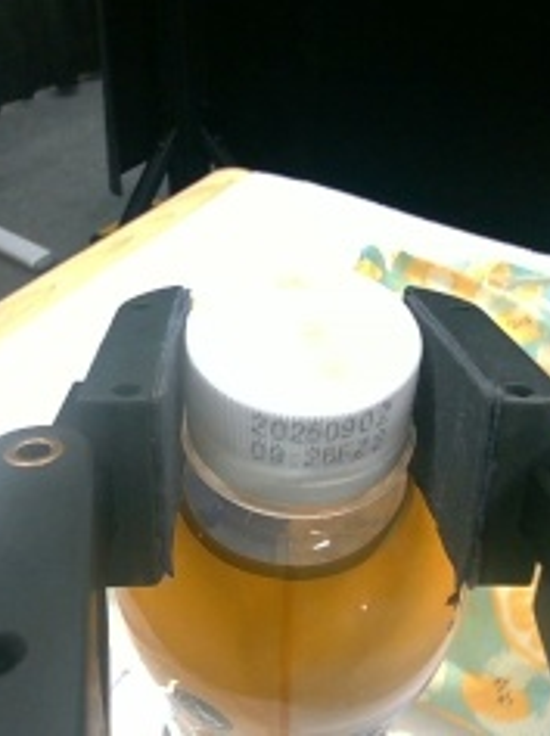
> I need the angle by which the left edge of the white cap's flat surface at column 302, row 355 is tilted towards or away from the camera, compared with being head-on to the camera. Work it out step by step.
Normal (right, down, forward): (0.03, -0.75, -0.66)
Result: Towards by 5 deg
